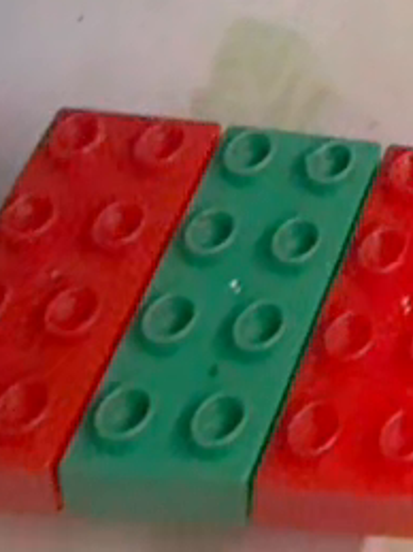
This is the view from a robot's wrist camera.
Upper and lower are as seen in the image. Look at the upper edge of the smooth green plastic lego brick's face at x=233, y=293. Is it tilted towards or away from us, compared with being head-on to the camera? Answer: Away from us.
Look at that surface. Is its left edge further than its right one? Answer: Yes.
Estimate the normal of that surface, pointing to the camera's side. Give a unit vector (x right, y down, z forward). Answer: x=-0.17, y=-0.48, z=-0.86
